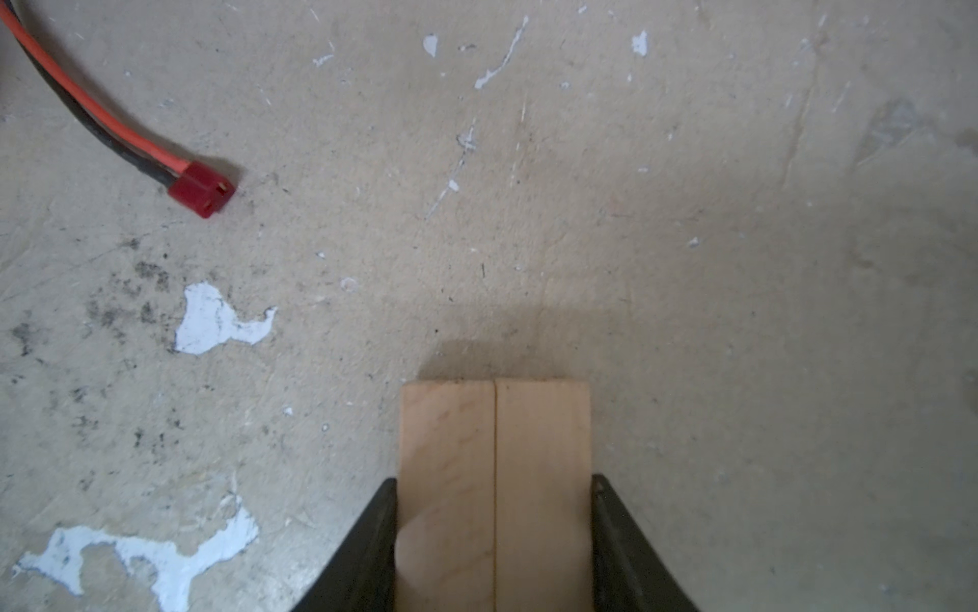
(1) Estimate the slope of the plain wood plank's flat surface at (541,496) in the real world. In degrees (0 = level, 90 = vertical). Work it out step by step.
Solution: Normal (right, down, forward): (0.04, -0.13, -0.99)
Up: (0.00, -0.12, -0.99)
Result: 3 degrees
